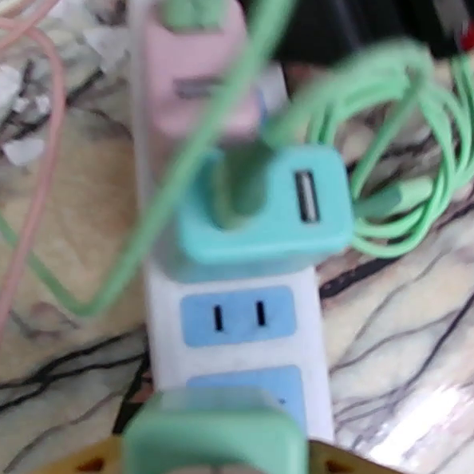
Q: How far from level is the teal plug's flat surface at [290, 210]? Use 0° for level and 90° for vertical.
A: 7°.
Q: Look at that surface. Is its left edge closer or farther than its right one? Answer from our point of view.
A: Closer.
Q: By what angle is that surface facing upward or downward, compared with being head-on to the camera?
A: 20° up.
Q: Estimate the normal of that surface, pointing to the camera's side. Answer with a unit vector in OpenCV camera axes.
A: [0.25, -0.28, -0.93]
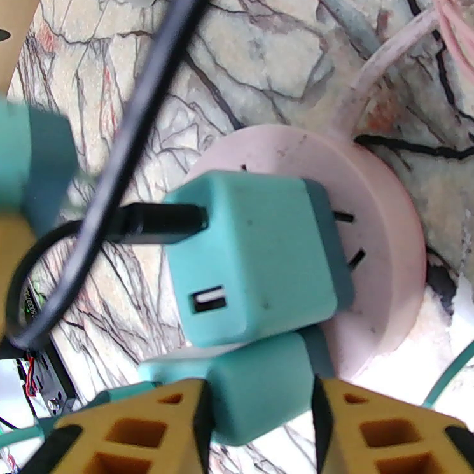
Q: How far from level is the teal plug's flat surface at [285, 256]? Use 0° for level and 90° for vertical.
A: 87°.
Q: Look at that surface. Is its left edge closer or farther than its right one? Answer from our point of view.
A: Closer.
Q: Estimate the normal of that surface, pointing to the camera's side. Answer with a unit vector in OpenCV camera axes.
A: [0.68, -0.20, -0.71]
